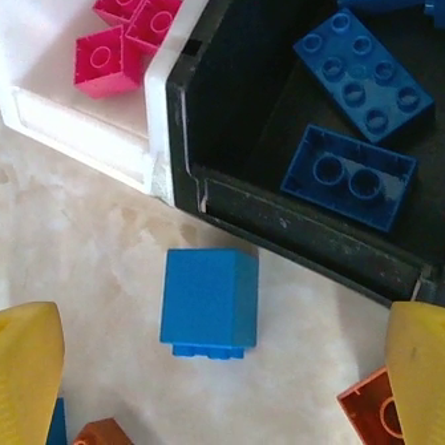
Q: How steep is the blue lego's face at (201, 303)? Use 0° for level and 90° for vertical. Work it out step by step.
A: Normal (right, down, forward): [-0.37, -0.21, -0.90]
Up: [-0.37, -0.19, -0.91]
Result: 1°
